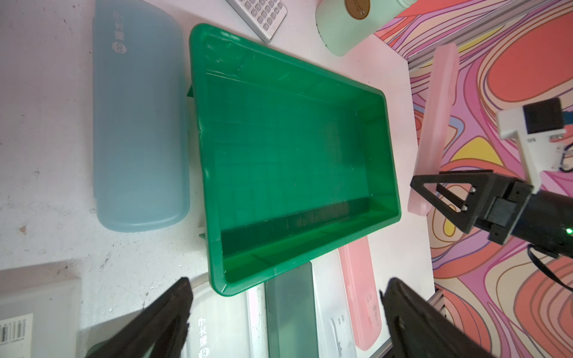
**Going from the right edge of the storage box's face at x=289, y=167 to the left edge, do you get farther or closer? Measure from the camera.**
Closer.

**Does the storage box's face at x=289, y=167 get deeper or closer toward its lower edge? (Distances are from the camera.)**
Closer.

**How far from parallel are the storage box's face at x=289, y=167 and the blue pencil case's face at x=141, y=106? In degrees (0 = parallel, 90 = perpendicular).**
1 degree.

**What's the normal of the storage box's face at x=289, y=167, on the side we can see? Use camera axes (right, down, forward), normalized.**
x=0.60, y=-0.09, z=-0.80

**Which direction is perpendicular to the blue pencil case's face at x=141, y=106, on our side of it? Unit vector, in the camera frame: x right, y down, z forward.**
x=0.59, y=-0.09, z=-0.80

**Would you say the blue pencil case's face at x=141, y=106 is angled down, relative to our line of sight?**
Nope.

